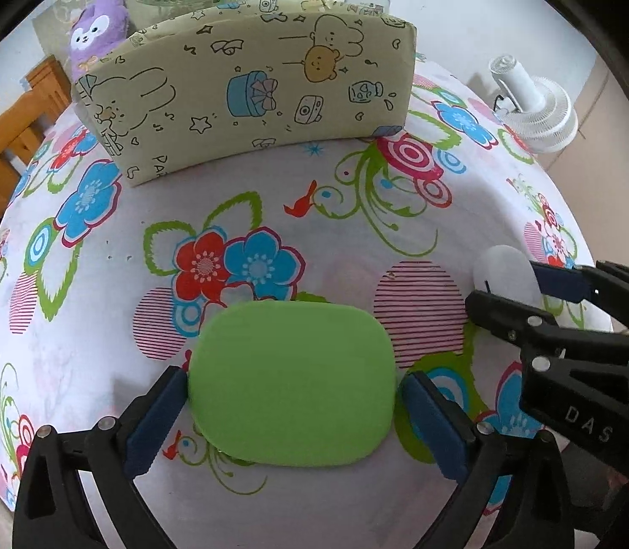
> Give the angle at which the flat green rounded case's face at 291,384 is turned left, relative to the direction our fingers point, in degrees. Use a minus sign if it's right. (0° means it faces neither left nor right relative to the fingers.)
2
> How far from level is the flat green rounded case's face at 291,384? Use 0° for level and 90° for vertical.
1 degree.
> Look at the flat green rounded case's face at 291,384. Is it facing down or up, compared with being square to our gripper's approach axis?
Up.
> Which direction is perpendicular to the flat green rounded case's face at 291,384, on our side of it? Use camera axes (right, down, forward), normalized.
[0.06, -0.39, -0.92]
